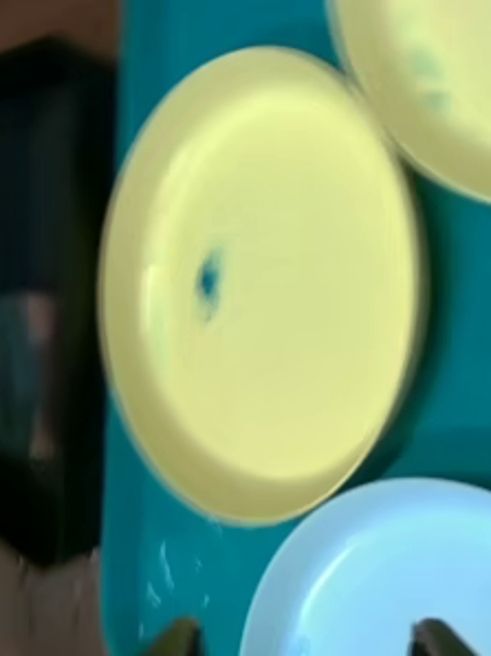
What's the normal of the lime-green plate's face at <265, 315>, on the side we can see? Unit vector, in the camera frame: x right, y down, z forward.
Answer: (-0.73, 0.01, -0.68)
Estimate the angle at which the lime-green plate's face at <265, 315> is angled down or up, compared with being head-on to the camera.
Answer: 0°
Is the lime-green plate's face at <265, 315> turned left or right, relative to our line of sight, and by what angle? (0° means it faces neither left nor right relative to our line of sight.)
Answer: left by 45°
